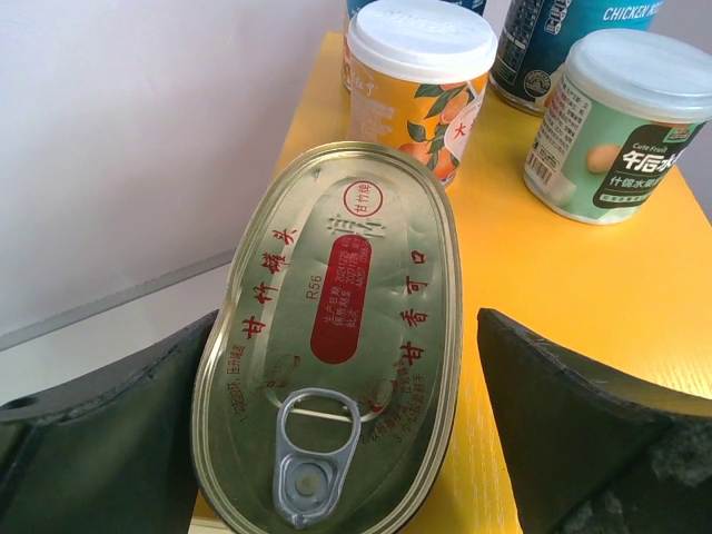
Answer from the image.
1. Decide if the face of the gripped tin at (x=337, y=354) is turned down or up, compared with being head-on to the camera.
up
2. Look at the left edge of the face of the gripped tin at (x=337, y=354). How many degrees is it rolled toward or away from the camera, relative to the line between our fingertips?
6° toward
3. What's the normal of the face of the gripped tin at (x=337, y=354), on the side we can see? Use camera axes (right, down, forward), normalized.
[0.09, -0.63, -0.77]
